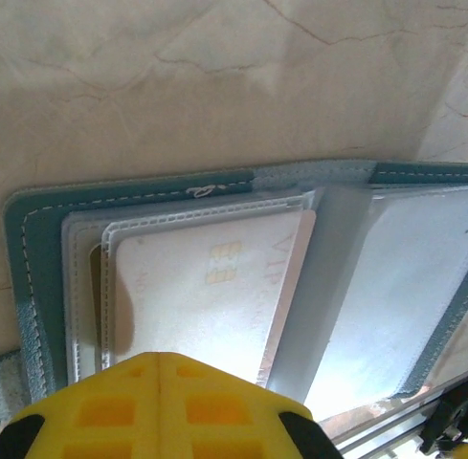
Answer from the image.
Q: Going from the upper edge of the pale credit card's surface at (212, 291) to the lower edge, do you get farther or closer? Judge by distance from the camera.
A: farther
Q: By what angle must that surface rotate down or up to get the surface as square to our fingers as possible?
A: turn it up by 2°
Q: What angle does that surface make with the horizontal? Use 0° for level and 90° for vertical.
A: 2°
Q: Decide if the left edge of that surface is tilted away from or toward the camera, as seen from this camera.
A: toward
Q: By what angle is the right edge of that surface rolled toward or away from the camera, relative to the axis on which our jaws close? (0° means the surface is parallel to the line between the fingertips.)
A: away by 24°
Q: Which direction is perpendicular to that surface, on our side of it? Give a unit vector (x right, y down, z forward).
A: x=0.56, y=0.43, z=-0.71
